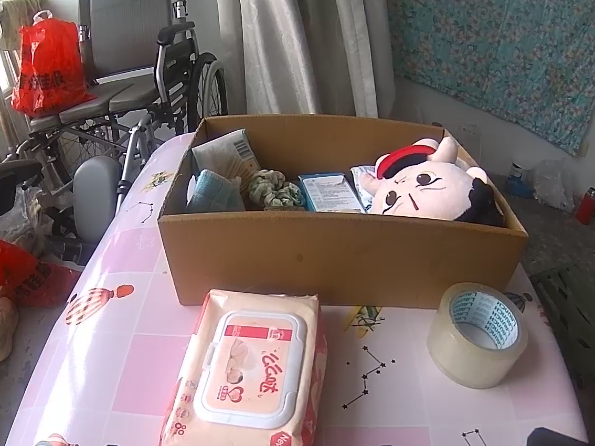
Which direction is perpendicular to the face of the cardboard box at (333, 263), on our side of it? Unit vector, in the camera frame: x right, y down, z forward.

(0.04, 0.55, -0.83)

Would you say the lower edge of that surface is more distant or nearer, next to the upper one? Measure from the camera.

more distant

